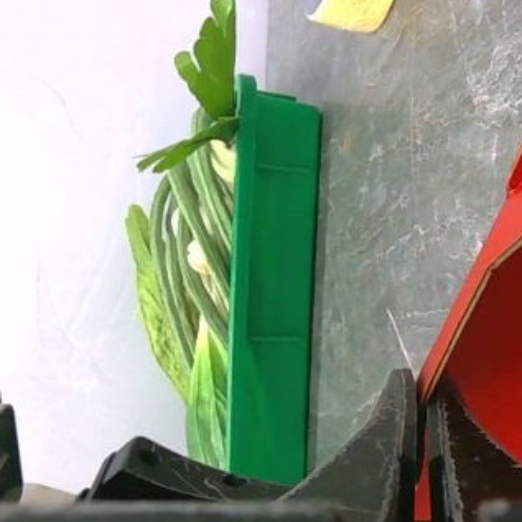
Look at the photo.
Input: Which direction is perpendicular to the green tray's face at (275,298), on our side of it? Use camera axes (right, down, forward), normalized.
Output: x=0.34, y=0.06, z=-0.94
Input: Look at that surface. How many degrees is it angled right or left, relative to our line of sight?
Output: right by 22 deg
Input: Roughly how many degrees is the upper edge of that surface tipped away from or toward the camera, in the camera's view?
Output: toward by 7 deg
